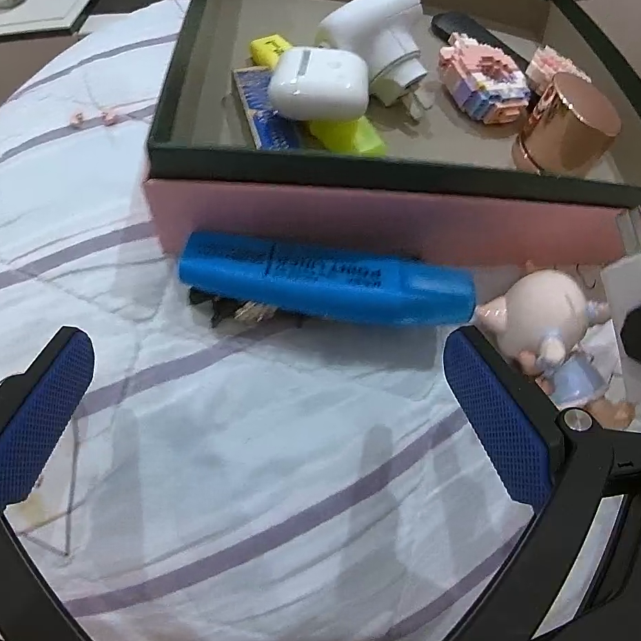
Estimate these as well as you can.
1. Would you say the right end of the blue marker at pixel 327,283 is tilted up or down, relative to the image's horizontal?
Down
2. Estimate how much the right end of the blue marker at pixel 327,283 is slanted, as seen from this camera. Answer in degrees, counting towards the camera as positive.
-3
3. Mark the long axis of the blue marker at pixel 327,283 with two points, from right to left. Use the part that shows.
475,304 and 180,256
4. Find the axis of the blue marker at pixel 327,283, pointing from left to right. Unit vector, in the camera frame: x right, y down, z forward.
x=0.98, y=0.17, z=0.04
